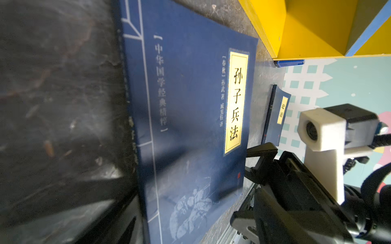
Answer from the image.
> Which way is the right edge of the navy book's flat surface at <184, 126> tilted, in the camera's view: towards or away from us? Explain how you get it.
Normal (right, down, forward): (0.69, 0.20, -0.70)
Result: away
